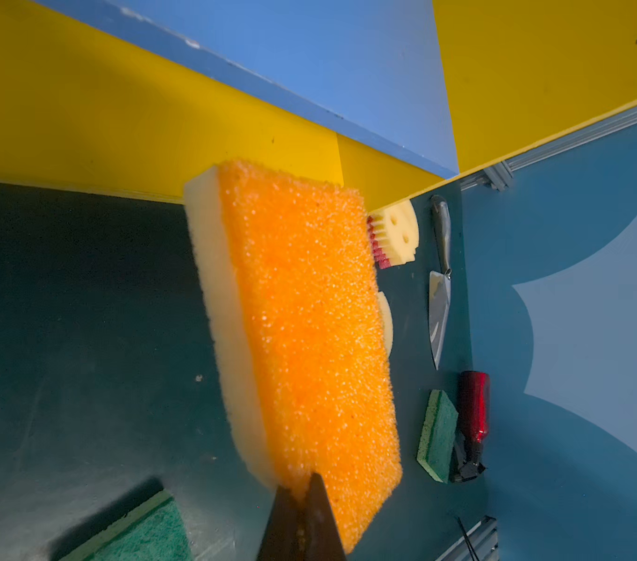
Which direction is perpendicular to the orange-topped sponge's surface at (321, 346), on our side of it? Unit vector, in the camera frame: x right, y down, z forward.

x=0.78, y=-0.18, z=-0.60

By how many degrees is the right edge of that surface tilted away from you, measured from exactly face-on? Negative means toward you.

52

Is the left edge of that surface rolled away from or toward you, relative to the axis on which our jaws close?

toward me

